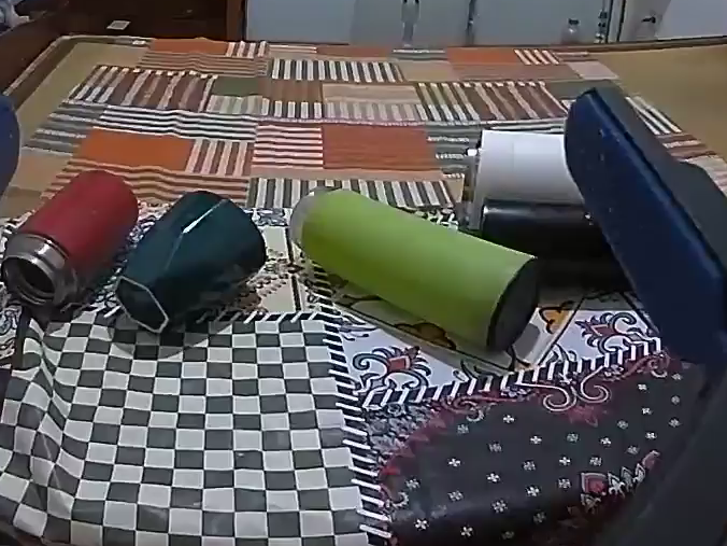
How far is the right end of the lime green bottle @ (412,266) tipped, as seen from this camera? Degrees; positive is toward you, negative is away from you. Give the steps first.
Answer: Ends: right (530,320); left (296,206)
Axis, left to right (right, down, forward): [0.73, 0.43, -0.53]
Result: 30
